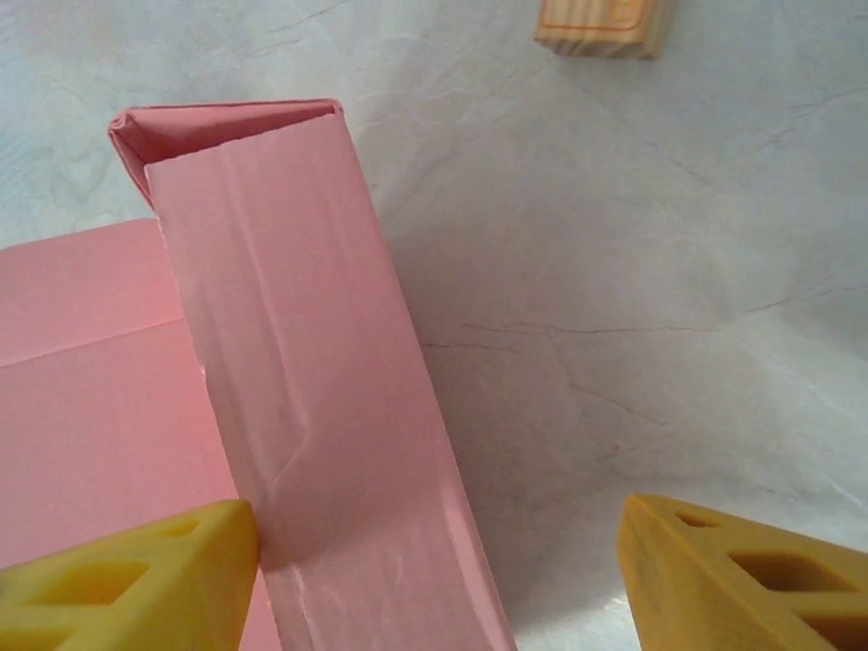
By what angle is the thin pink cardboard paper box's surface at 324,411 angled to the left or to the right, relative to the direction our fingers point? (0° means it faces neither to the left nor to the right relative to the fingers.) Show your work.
Normal (right, down, forward): [0.05, -0.15, -0.99]
Fingers: [-0.01, -0.44, 0.90]
Result: Right by 4°.
